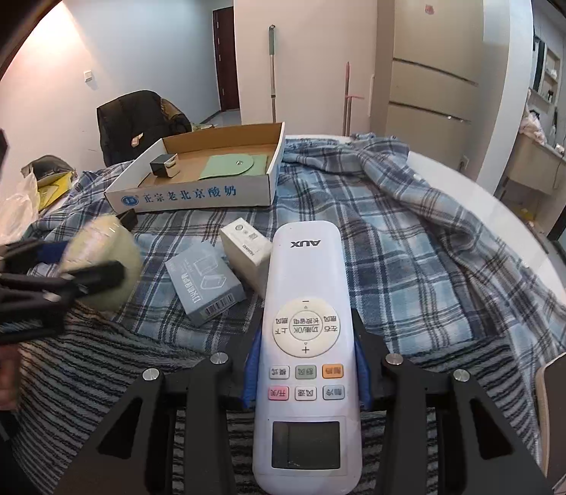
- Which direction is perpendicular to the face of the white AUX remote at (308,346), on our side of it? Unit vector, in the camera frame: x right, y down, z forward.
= [-0.16, -0.69, -0.70]
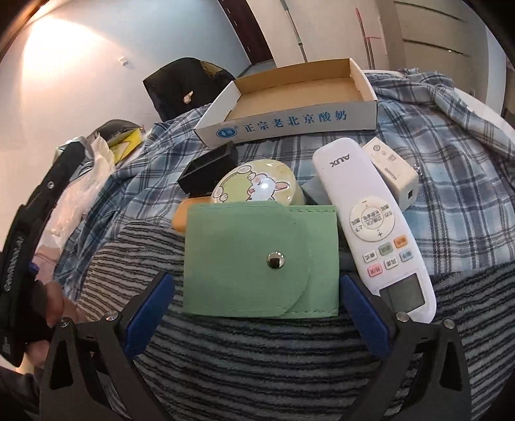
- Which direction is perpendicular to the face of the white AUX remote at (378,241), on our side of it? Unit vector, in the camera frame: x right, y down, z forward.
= [-0.38, -0.49, -0.78]
